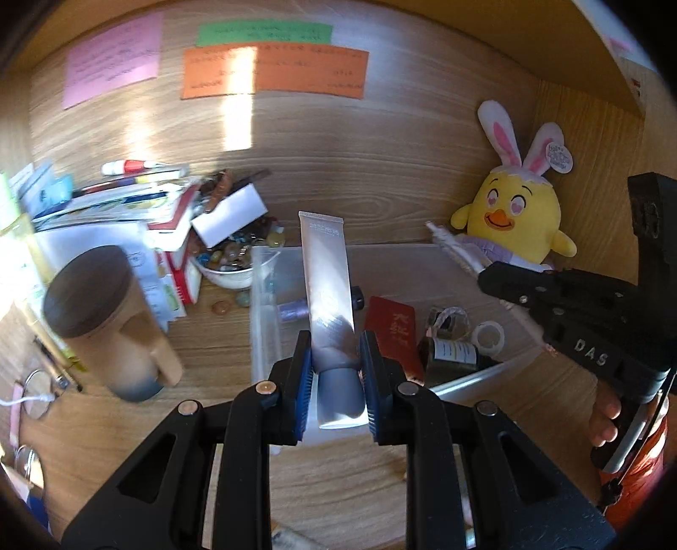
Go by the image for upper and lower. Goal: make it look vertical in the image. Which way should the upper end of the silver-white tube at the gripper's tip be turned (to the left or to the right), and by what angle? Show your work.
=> Ends: upper x=321, y=208; lower x=343, y=428
Result: Turn it to the right by 6 degrees.
